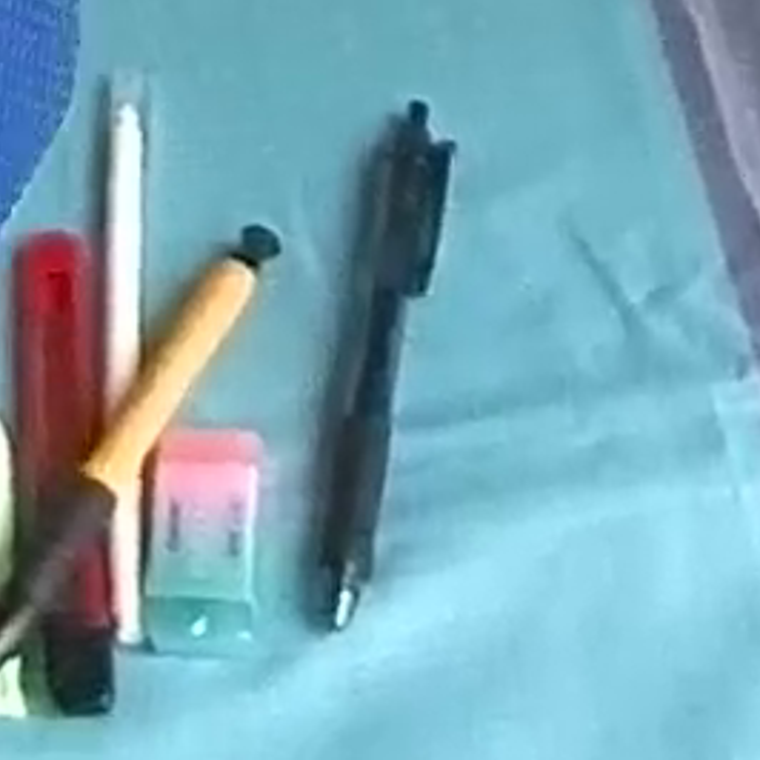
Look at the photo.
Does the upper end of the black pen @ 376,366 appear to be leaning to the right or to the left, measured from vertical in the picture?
To the right
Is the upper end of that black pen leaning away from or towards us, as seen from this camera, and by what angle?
Away from us by 35 degrees
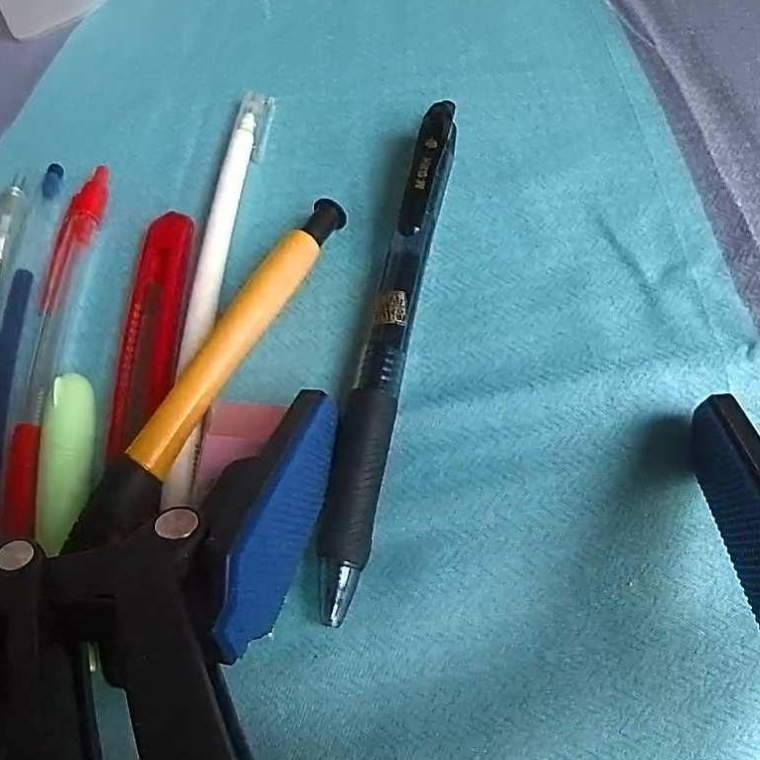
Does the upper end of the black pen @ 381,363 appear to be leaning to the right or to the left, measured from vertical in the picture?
To the right
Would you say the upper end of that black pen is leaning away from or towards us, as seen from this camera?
Away from us
